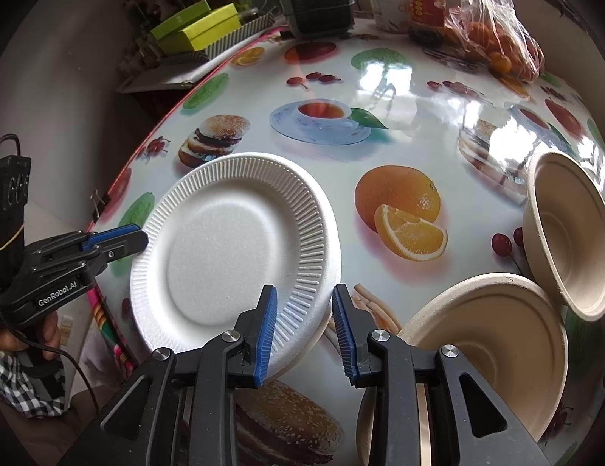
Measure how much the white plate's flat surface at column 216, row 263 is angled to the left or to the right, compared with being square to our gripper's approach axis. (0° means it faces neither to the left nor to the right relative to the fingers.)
17 deg to the left
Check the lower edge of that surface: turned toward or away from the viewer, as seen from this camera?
toward the viewer
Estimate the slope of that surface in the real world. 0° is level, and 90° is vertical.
0 deg
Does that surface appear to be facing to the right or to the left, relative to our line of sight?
to the left
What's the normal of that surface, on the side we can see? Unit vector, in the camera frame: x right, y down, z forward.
x=-0.23, y=-0.38, z=-0.89
